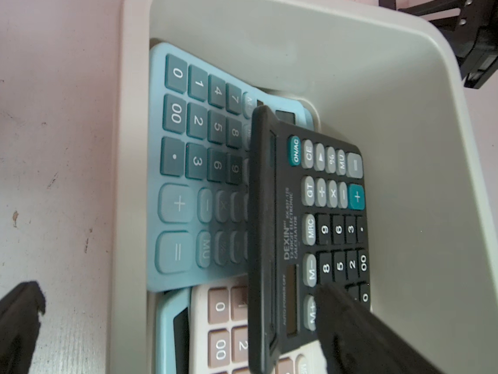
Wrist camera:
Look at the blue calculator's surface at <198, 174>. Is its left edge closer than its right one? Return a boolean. true
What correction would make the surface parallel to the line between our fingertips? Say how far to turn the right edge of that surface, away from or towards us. turn it towards us by 40°
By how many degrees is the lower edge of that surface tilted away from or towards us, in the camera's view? towards by 4°
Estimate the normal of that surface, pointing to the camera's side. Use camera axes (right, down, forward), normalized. x=0.81, y=-0.03, z=-0.59
